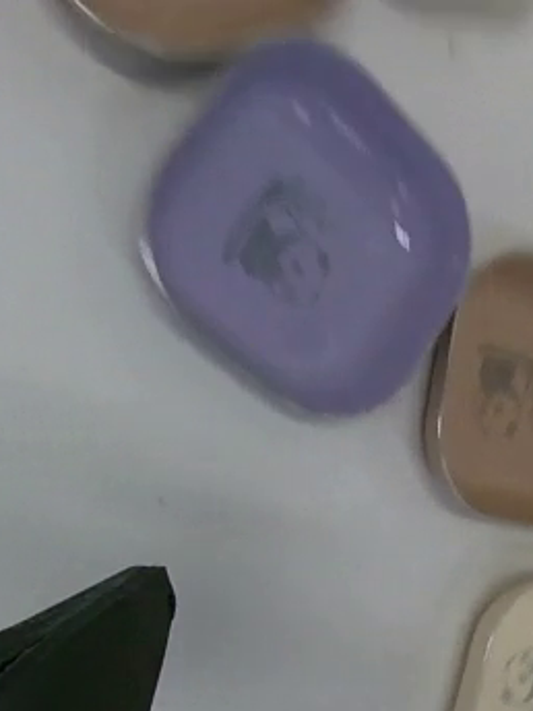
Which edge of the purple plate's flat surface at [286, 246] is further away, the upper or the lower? Upper.
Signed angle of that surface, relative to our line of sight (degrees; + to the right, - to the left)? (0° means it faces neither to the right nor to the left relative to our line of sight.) 27
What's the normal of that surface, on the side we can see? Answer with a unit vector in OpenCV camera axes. x=0.42, y=-0.07, z=-0.90
